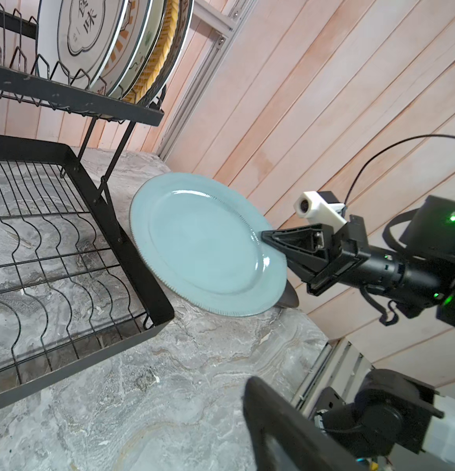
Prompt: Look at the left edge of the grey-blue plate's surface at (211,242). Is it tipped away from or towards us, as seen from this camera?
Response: towards

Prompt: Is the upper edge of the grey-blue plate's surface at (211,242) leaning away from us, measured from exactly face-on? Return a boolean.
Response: true

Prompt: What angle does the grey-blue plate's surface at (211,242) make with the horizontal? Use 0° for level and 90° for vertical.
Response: 16 degrees

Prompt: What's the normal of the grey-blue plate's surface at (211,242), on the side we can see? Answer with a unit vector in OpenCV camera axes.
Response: x=0.49, y=-0.58, z=-0.65

